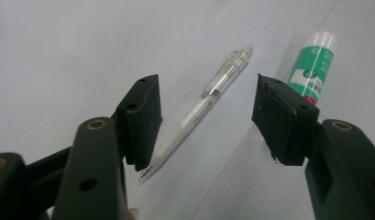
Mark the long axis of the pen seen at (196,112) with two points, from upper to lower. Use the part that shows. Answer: (251,44) and (141,181)
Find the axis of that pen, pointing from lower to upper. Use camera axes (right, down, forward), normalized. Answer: x=0.62, y=-0.77, z=0.14
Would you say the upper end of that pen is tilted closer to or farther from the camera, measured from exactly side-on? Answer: Farther
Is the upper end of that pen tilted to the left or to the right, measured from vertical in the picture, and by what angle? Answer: Right by 38°
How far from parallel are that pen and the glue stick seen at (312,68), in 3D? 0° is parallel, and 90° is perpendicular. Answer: 14°
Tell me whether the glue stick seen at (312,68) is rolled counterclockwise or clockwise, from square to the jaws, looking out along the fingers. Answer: CW
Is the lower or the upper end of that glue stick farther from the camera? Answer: Upper
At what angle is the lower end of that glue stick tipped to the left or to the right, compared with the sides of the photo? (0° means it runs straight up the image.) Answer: Left by 19°
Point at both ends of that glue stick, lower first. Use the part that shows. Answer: (300,100) and (325,32)
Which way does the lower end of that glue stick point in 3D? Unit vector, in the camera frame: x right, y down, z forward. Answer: x=-0.42, y=0.89, z=-0.17
